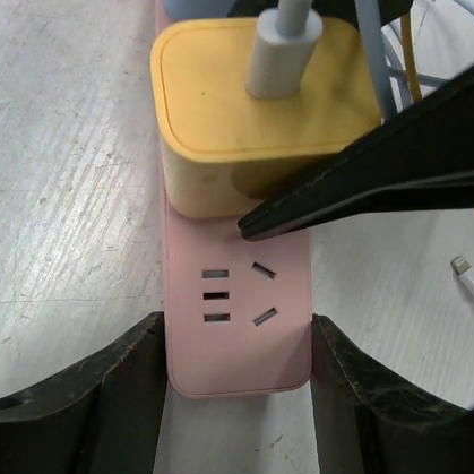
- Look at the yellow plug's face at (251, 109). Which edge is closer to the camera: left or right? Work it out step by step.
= Normal (right, down, forward): (0.11, -0.16, -0.98)
Result: the left edge
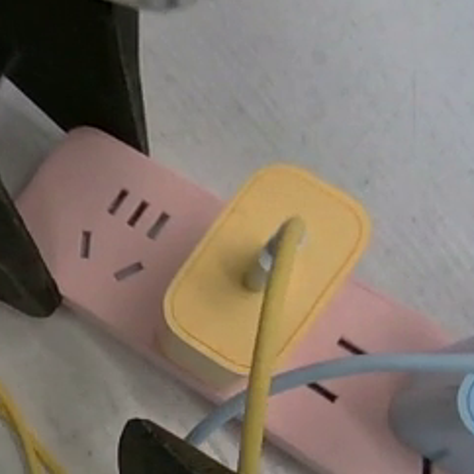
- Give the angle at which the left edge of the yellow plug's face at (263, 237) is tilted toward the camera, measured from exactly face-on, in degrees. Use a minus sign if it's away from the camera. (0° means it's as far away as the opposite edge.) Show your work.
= Normal (right, down, forward): (0.10, -0.27, -0.96)
Result: 8
